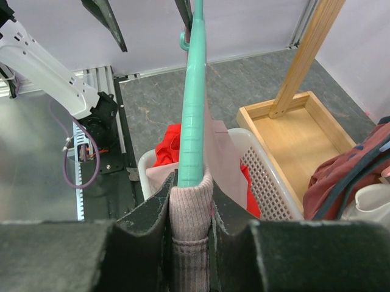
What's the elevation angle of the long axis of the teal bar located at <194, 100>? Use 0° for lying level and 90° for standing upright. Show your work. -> Ends: upper <200, 0>; lower <188, 187>
Axis, lower to upper (right, down, forward): (0.04, -0.81, 0.59)
Up: (0.03, -0.55, -0.83)
Result: 2 degrees
